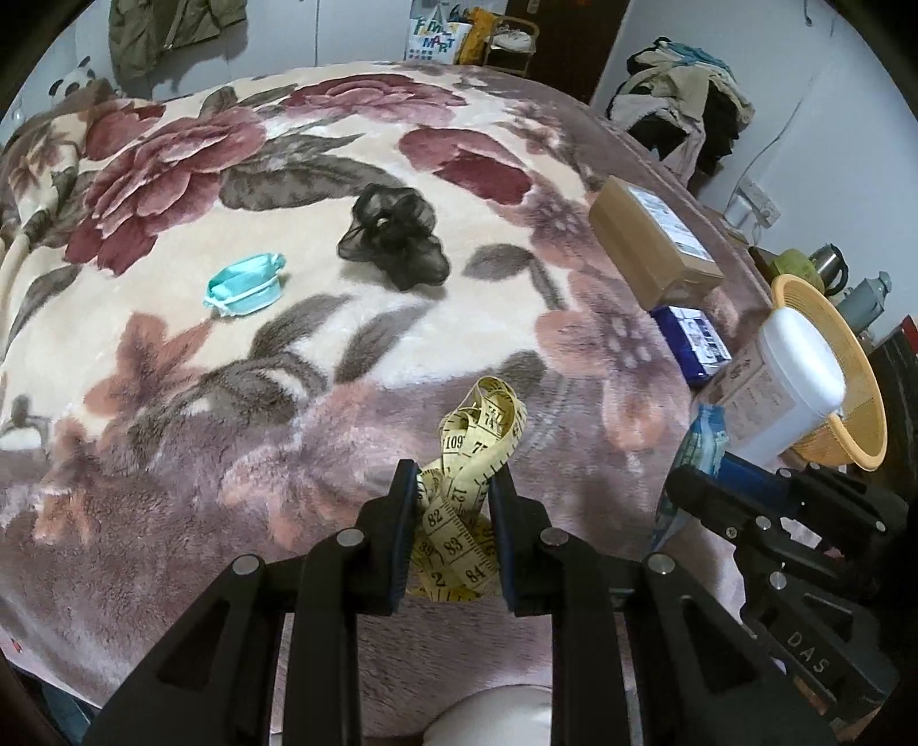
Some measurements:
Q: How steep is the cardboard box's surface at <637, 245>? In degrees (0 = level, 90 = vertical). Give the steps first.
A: Normal (right, down, forward): (-0.94, 0.03, -0.34)
Up: (0.13, -0.48, -0.87)
Result: 81 degrees
